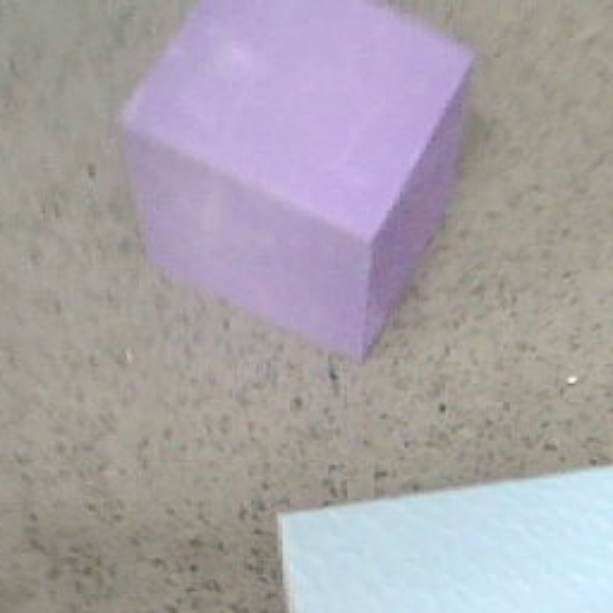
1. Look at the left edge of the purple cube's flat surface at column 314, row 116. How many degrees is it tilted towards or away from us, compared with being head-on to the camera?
Towards by 3°
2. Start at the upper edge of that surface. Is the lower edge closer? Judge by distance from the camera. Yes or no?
Yes
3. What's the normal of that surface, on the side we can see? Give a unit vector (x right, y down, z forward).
[0.02, -0.47, -0.88]
